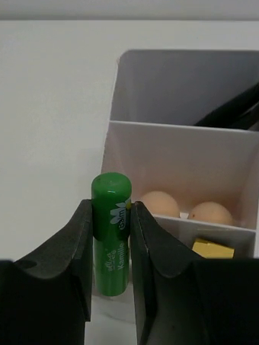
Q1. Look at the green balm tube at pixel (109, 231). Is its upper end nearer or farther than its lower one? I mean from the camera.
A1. Nearer.

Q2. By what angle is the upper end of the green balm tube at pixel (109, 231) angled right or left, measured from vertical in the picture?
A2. 0°.

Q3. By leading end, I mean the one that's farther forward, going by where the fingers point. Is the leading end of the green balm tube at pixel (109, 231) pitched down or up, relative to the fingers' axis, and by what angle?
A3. Up by 63°.

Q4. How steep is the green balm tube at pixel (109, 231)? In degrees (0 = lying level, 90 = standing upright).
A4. 57°.

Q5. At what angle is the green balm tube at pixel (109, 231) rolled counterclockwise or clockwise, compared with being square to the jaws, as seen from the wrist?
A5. Clockwise by 1°.

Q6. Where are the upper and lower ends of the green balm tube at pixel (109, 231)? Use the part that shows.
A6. (109, 172) and (109, 295)

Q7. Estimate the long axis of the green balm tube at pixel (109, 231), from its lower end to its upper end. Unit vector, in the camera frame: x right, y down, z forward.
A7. (0.03, -0.92, -0.40)

